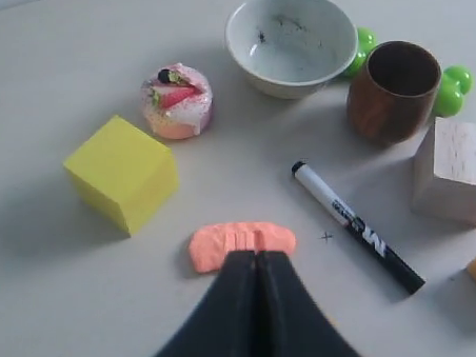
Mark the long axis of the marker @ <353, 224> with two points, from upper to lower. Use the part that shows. <294, 164> and <418, 289>
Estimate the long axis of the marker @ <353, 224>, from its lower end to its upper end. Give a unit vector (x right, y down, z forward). [-0.62, -0.68, 0.38]
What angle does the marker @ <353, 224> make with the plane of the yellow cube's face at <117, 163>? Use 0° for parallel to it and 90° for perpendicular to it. 0 degrees
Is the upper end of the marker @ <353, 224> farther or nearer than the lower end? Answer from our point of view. farther
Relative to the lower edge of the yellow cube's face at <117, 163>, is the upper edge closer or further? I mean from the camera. further
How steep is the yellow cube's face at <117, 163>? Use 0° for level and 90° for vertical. 1 degree
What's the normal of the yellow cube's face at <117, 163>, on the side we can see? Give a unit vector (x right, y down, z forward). [0.03, -0.50, -0.86]
